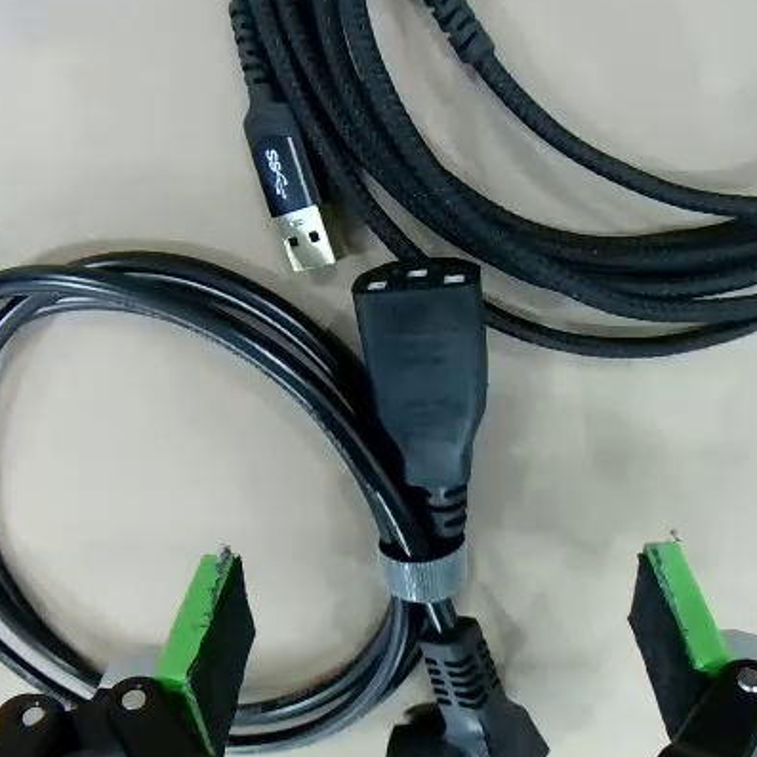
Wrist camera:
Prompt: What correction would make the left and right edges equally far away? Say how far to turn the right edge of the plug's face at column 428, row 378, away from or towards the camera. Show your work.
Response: Normal (right, down, forward): (-0.13, 0.44, -0.89)
Result: Turn it away from the camera by 4 degrees.

